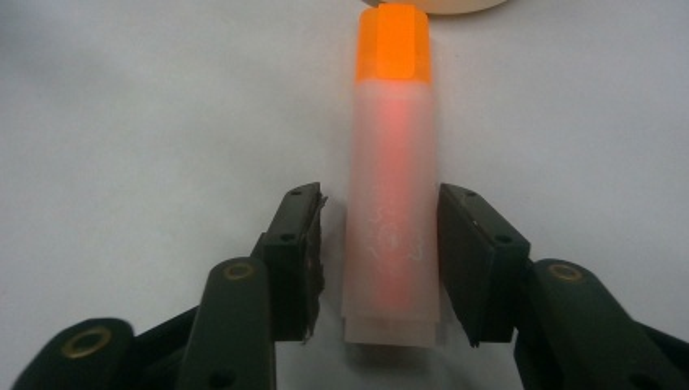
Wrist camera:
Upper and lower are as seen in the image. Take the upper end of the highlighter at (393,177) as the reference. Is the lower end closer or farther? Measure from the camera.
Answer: closer
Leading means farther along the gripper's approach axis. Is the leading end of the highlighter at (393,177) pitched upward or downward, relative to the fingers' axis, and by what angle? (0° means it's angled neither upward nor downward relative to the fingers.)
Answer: 52 degrees upward
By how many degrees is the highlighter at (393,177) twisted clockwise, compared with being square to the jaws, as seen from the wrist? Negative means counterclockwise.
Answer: 4
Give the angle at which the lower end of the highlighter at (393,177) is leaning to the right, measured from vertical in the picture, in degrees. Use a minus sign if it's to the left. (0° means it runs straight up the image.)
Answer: -1
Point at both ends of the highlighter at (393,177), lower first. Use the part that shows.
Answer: (390,344) and (396,3)
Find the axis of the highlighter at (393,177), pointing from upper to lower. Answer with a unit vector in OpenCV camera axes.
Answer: x=-0.06, y=0.94, z=-0.35
